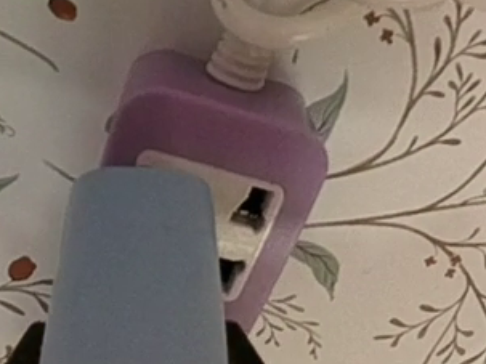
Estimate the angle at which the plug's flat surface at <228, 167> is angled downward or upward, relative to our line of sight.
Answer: Down by 25°.
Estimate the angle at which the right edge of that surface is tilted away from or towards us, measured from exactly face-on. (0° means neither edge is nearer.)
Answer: Away by 5°.
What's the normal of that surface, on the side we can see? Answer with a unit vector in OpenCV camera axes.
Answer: [0.10, 0.44, -0.89]
